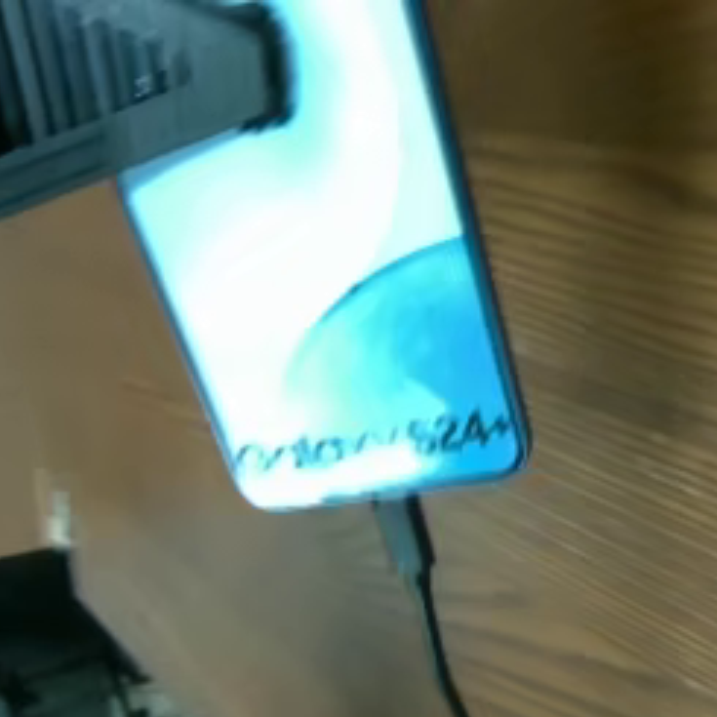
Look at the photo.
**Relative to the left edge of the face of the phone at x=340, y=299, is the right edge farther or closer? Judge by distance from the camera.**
closer

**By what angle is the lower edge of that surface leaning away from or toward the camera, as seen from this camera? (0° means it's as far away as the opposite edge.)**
4 deg away

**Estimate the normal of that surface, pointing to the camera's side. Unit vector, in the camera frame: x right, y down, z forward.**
[-0.53, 0.11, -0.84]

